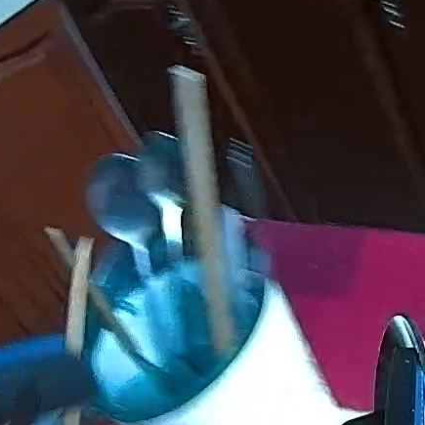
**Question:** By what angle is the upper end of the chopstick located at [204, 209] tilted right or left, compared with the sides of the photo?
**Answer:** Left by 8 degrees.

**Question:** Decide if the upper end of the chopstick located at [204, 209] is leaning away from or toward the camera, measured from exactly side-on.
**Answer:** Toward.

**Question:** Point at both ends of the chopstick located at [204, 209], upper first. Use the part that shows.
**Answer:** [189, 64] and [228, 352]

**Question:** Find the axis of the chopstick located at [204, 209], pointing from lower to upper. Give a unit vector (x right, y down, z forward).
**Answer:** x=-0.11, y=-0.83, z=-0.54

